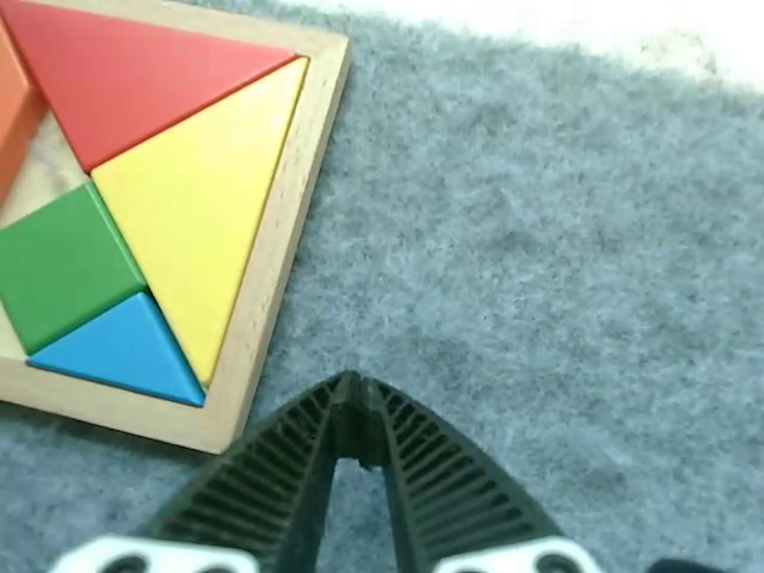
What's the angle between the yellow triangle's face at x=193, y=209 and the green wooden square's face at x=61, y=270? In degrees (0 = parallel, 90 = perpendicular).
1°
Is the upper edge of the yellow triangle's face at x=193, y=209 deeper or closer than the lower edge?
Deeper
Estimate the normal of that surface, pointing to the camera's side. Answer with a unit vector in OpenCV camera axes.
[-0.01, -0.21, -0.98]
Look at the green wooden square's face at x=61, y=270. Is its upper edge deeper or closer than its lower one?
Deeper
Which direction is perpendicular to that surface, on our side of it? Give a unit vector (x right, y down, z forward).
[-0.03, -0.21, -0.98]
